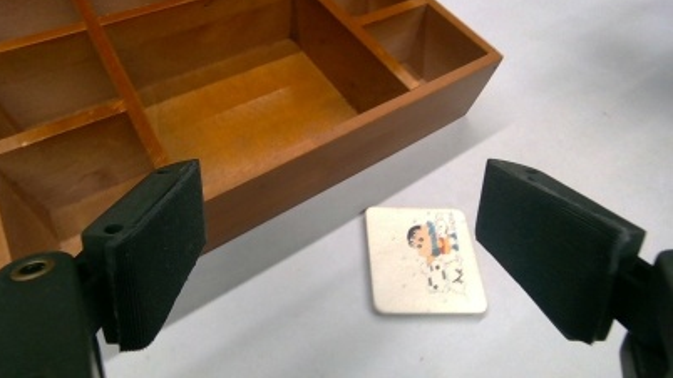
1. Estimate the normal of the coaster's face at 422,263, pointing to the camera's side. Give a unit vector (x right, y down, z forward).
[0.13, -0.52, -0.84]
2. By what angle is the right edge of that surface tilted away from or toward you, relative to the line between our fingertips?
away from me by 5°
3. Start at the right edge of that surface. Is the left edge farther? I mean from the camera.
no
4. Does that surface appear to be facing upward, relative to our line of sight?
yes
